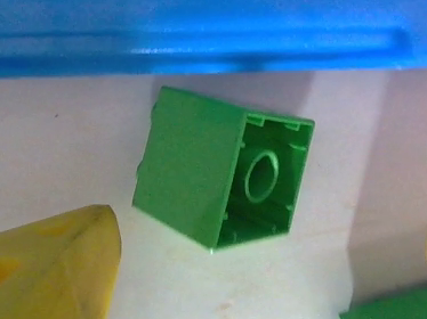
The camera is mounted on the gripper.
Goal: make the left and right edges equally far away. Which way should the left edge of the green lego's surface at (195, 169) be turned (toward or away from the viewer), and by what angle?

turn it 46 degrees toward the viewer

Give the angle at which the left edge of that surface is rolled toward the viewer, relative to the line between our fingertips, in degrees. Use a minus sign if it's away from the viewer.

-36

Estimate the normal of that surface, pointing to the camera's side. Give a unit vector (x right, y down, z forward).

[-0.69, -0.02, -0.72]

